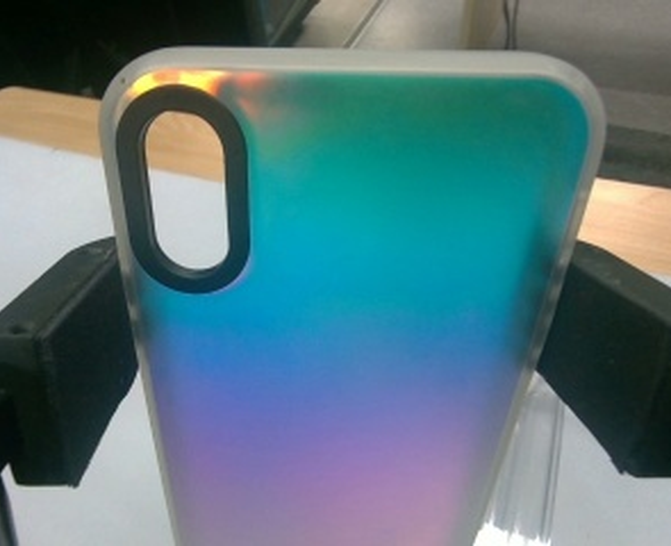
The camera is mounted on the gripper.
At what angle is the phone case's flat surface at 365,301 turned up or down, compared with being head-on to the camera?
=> down by 31°
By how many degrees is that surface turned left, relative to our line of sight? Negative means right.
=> -8
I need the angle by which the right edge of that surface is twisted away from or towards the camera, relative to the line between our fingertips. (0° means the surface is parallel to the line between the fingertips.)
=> 0°
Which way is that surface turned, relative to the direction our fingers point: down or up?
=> down
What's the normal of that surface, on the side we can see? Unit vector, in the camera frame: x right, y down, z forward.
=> [0.07, 0.46, -0.89]
